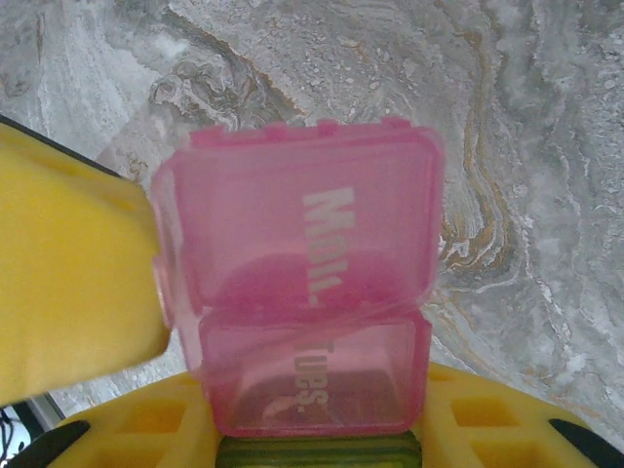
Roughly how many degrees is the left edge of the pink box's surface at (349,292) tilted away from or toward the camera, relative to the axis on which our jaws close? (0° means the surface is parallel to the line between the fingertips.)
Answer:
2° toward the camera
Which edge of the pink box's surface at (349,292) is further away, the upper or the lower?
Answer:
The lower edge
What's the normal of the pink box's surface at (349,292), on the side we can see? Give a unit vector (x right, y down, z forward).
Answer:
[0.02, 0.23, -0.97]
